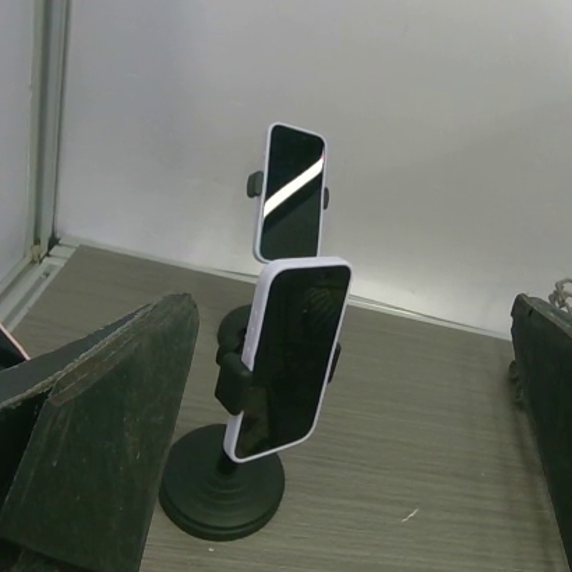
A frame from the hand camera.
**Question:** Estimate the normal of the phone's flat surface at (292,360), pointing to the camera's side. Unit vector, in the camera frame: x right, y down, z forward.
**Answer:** [0.55, 0.42, -0.72]

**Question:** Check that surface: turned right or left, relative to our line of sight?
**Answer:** right

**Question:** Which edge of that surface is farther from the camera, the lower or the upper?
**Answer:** lower

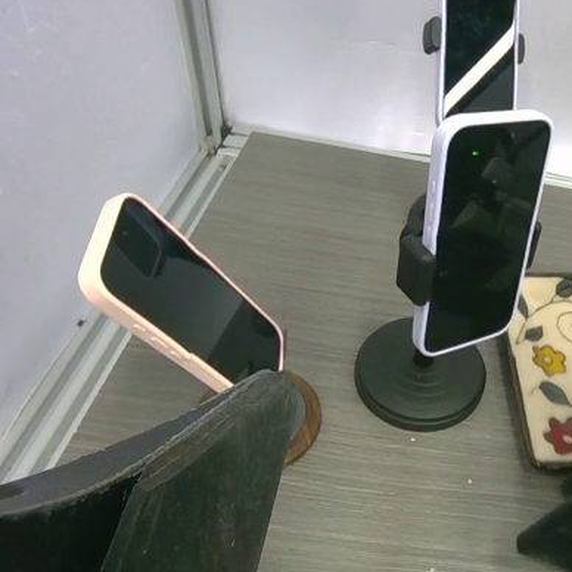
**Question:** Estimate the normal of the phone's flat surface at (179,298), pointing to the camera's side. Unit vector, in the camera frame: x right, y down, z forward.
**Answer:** [0.83, -0.34, -0.45]

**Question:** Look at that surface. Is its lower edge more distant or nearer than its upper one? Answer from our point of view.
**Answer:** nearer

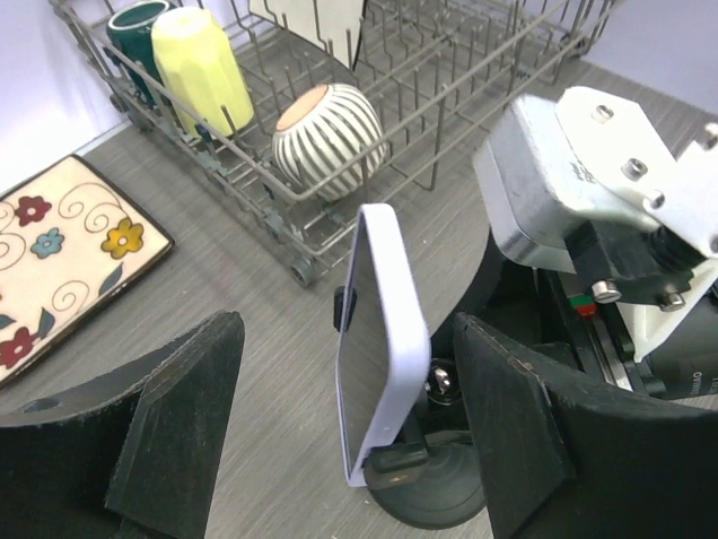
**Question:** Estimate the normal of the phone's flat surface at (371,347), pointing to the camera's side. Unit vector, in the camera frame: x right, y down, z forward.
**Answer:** [-0.99, 0.03, -0.15]

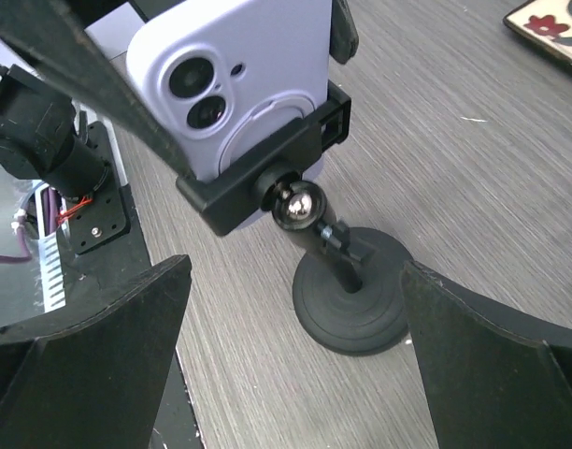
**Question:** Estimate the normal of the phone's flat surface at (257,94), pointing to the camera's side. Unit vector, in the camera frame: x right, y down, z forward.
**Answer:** [0.62, 0.71, -0.34]

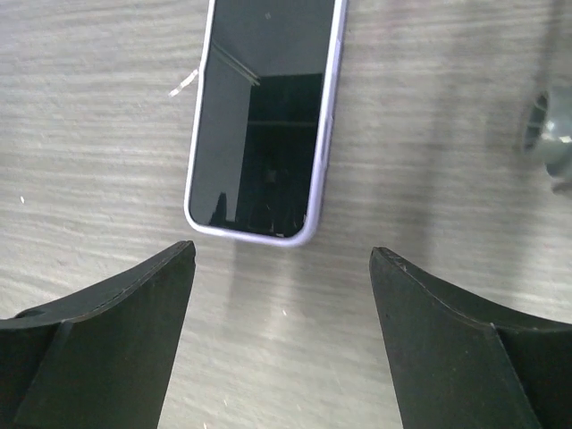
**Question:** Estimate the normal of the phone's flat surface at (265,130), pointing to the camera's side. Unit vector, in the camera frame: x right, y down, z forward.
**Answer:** [-0.34, -0.03, -0.94]

